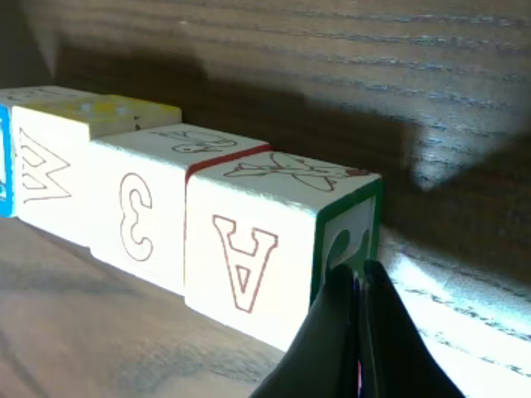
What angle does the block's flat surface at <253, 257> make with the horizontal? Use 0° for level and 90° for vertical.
2°
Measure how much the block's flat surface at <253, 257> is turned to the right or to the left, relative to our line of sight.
left by 39°
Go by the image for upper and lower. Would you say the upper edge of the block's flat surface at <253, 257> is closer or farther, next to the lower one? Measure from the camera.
closer
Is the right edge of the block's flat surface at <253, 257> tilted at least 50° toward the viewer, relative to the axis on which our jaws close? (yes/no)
no
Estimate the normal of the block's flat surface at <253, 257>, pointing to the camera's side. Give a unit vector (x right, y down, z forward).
(-0.57, 0.25, -0.78)
